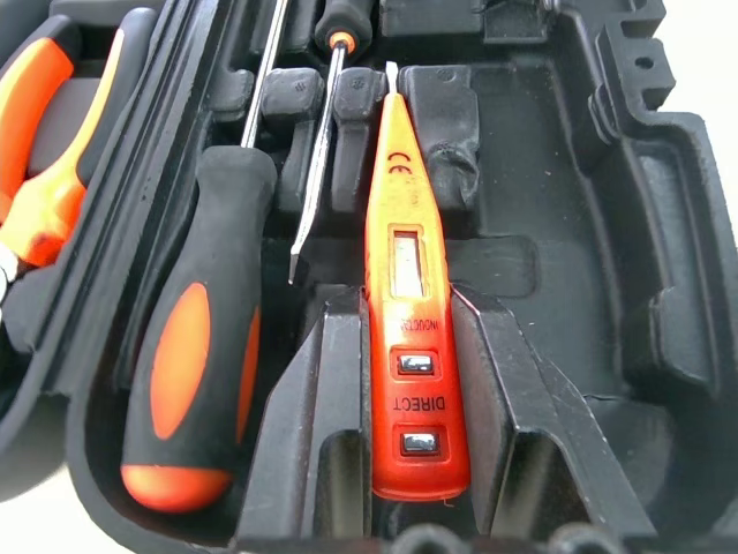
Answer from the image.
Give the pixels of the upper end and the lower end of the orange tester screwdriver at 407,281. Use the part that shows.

390,63 and 424,500

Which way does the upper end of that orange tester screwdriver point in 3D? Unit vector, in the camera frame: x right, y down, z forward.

x=-0.02, y=-0.84, z=0.55

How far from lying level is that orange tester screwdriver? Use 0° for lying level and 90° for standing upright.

4°

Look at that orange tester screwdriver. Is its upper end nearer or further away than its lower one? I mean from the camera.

Further away

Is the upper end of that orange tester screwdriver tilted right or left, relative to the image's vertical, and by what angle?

Left by 4°

